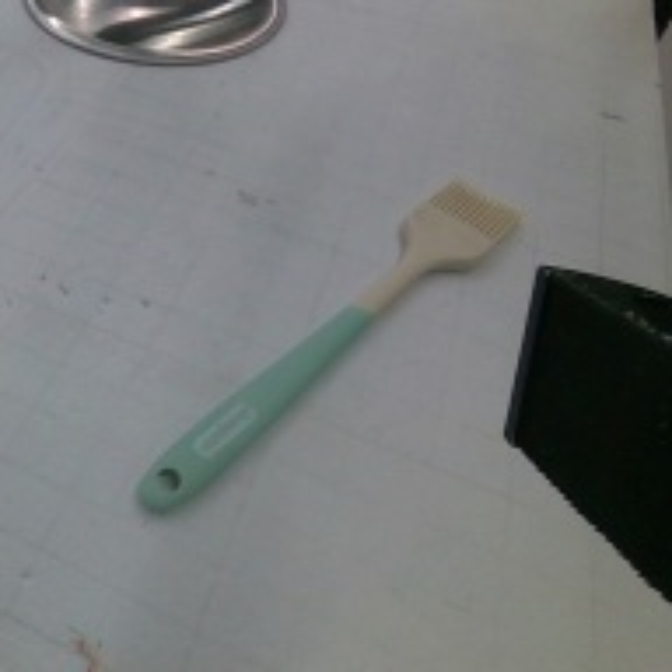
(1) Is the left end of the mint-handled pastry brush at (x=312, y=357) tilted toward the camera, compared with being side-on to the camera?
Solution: Yes.
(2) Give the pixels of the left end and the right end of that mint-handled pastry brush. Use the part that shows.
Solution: (x=143, y=508) and (x=494, y=193)
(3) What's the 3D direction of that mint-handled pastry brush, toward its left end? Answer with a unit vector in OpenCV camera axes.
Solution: x=-0.55, y=0.52, z=-0.65
